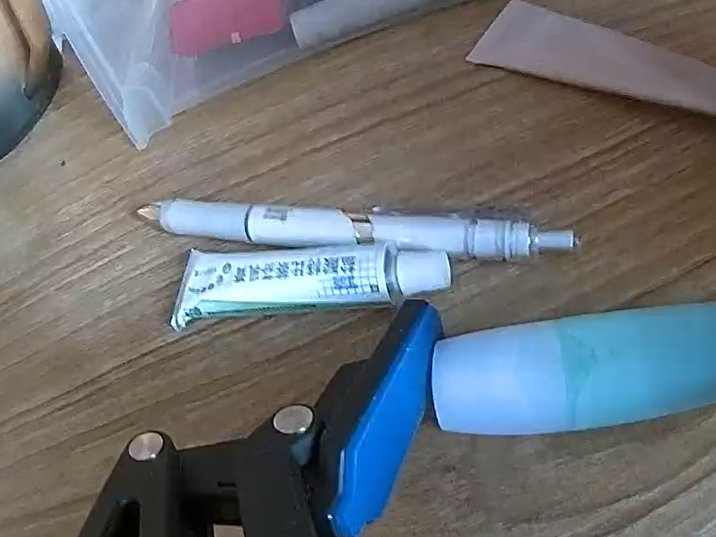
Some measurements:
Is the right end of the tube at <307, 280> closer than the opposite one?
yes
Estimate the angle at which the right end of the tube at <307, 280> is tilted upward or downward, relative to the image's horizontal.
up by 5 degrees
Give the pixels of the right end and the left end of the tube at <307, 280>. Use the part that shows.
<450, 267> and <166, 289>
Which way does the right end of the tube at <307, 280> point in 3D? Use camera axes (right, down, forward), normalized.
x=0.93, y=-0.10, z=-0.37
